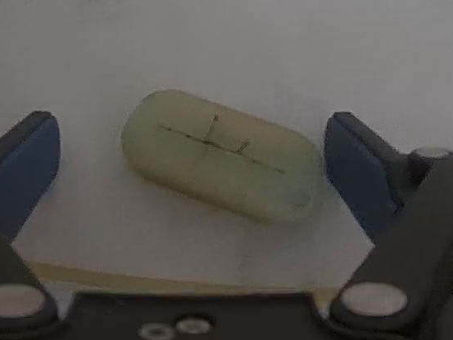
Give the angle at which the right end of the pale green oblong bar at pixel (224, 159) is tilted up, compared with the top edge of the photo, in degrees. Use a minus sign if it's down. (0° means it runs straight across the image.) -21
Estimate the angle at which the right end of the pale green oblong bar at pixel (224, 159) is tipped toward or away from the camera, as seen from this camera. 5° toward the camera
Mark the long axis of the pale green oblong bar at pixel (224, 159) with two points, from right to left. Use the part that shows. (322, 196) and (126, 119)
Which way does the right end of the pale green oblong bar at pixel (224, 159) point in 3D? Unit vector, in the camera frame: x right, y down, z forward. [0.93, 0.37, -0.07]
